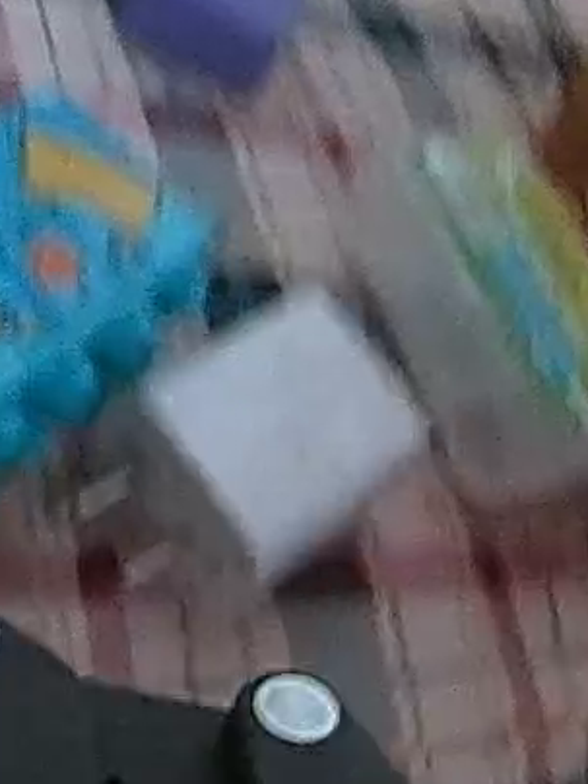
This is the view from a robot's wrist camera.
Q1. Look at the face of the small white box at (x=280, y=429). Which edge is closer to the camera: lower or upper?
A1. The lower edge

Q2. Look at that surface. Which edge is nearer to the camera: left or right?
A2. The left edge

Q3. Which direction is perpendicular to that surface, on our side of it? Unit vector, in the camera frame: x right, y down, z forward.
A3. [0.48, -0.58, -0.65]

